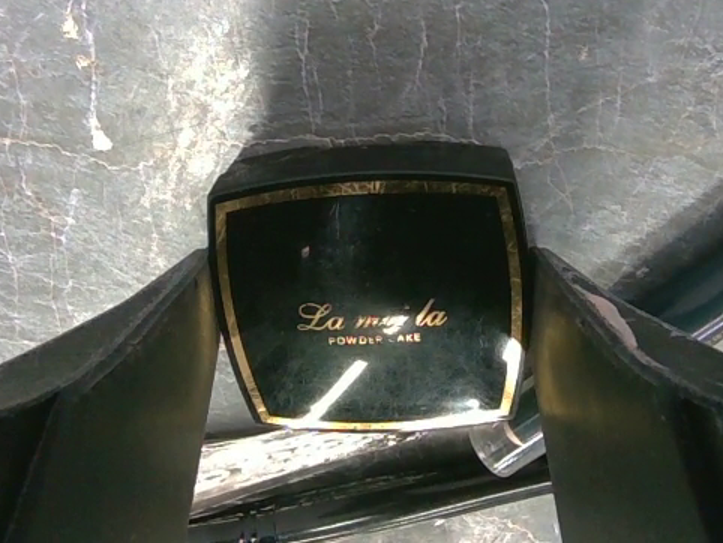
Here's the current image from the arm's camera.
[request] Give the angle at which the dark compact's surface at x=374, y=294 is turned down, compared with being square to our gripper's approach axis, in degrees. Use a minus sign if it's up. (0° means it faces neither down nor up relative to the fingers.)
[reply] -30
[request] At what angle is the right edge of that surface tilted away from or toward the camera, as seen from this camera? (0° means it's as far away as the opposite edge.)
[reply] toward by 3°
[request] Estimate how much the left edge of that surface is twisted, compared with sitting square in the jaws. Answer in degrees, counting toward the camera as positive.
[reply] -2
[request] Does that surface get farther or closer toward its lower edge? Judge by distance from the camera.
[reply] farther
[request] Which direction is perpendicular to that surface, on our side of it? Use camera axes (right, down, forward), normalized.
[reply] x=-0.06, y=0.46, z=-0.88
